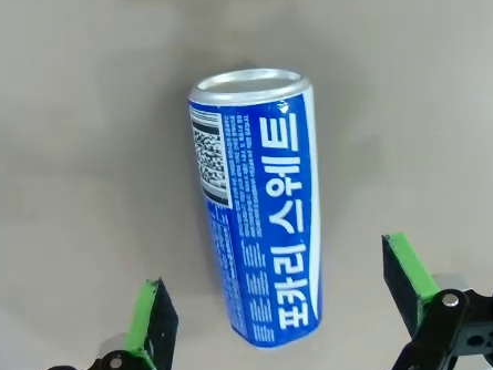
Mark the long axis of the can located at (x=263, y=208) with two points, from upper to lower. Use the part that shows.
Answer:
(x=246, y=69) and (x=279, y=346)
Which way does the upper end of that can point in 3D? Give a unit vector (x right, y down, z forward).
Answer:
x=-0.12, y=-0.90, z=-0.43
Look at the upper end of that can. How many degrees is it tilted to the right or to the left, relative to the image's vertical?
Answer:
to the left by 7 degrees
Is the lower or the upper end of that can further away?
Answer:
the lower end
